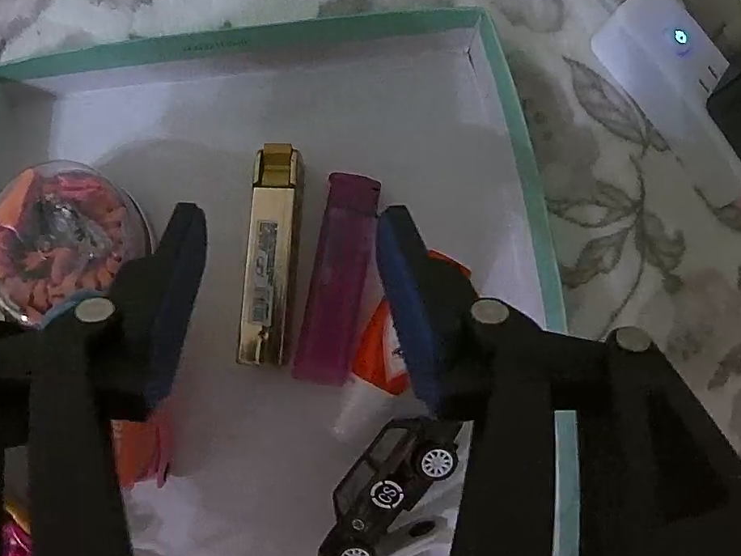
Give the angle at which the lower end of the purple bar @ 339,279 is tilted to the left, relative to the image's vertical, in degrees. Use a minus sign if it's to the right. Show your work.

Ends: lower 316,382; upper 358,175
Result: 11

